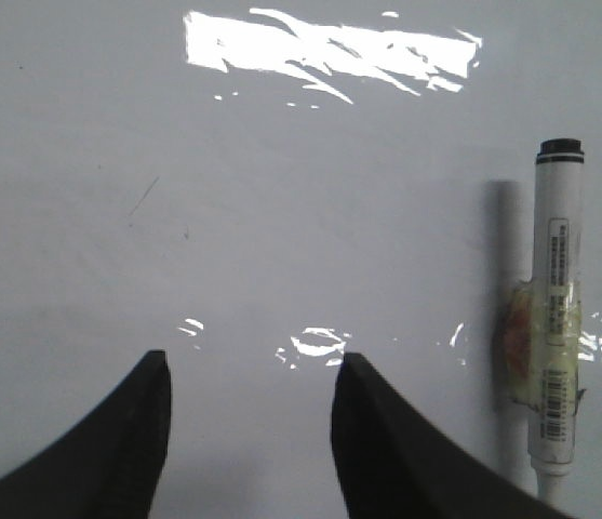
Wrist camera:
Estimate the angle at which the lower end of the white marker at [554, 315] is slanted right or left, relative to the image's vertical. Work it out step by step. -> Ends: lower [548, 502]; upper [560, 138]
Result: 2° left
